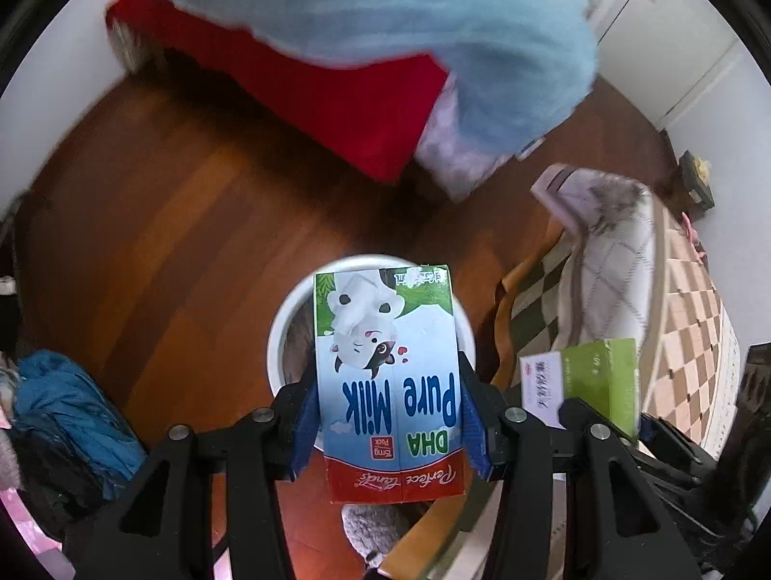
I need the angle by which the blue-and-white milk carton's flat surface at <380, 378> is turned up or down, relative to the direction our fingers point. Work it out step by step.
Normal (right, down, forward): (0.00, -0.16, -0.99)
Fingers: (0.00, -0.30, 0.96)
Result: Up by 26 degrees

